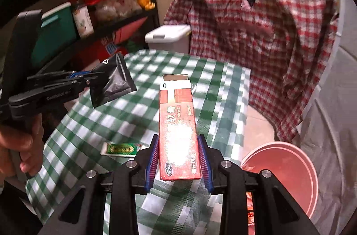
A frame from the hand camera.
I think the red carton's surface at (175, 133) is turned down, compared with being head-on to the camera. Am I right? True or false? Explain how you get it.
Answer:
Normal (right, down, forward): [-0.05, -0.47, -0.88]
Result: False.
